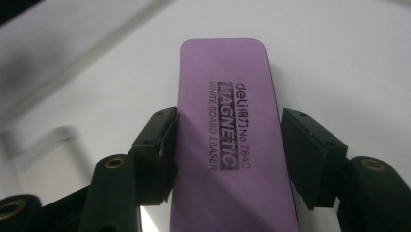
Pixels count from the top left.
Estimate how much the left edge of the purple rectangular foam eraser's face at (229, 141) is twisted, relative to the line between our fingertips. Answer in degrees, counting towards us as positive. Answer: -1
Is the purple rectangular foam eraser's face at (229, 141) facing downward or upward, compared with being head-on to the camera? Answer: Upward
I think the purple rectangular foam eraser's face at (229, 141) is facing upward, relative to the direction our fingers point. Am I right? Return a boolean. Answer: True
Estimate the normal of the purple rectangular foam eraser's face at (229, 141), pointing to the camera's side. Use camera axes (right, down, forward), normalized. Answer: x=-0.03, y=-0.44, z=-0.90
